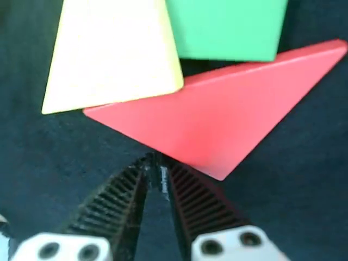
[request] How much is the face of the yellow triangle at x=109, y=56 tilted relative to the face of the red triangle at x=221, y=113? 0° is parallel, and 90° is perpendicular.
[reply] 10°.
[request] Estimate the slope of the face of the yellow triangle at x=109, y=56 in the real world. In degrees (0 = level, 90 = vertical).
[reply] 5°.
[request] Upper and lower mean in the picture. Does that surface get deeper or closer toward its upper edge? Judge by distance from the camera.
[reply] Closer.
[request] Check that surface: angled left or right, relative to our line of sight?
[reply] Left.
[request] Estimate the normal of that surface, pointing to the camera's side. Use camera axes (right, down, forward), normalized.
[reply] x=-0.22, y=0.46, z=-0.86
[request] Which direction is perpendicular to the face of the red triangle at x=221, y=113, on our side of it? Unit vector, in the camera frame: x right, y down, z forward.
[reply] x=-0.14, y=0.59, z=-0.80
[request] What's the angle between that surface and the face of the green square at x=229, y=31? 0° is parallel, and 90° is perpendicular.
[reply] 4°.
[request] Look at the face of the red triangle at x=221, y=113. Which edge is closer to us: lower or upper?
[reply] The upper edge.
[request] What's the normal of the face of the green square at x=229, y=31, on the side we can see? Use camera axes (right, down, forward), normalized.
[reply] x=-0.17, y=0.53, z=-0.83
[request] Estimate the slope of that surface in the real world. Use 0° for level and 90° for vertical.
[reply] 0°.
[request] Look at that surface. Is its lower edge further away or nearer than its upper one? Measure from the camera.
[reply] Further away.
